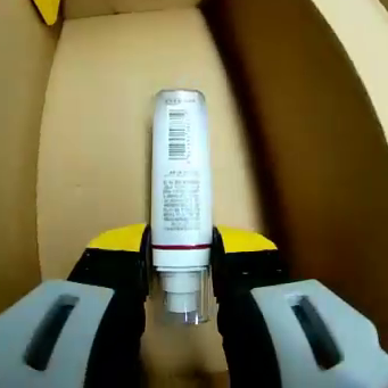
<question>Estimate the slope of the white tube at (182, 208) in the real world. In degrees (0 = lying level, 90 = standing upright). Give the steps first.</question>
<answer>Ends: upper (179, 90); lower (183, 324)
Axis, lower to upper (right, down, forward): (-0.03, -1.00, 0.04)
Up: (0.13, -0.14, -0.98)
Result: 6°</answer>
